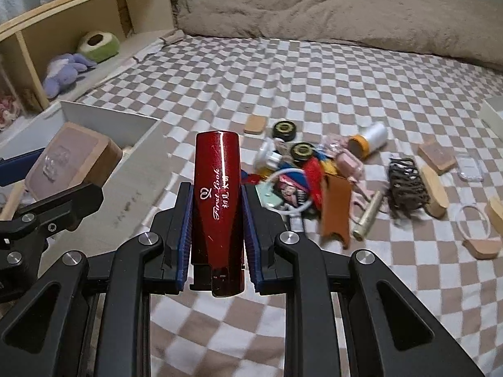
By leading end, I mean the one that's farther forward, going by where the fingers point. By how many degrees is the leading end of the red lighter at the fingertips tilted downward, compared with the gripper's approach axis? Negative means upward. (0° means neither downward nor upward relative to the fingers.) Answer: -44
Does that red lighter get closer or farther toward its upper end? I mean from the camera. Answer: Farther
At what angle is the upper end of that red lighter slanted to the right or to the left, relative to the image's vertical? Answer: 0 degrees
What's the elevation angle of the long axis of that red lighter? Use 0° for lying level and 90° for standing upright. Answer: 22 degrees
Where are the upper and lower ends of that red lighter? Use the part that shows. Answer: (218, 130) and (217, 297)
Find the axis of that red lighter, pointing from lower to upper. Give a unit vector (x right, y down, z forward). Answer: (-0.05, -0.96, 0.29)
